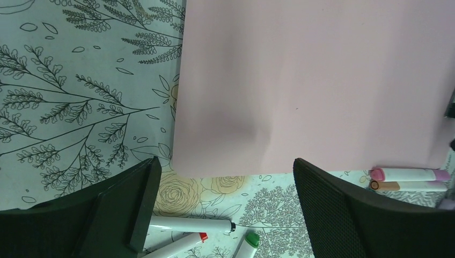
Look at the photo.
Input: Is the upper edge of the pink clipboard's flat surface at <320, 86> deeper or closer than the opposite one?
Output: Closer
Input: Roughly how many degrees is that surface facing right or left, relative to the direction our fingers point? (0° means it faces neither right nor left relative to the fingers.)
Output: Right by 23°
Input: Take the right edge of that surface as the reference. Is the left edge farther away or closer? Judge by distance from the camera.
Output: Closer
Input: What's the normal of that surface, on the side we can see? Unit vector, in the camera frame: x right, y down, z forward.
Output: [0.33, 0.29, -0.90]
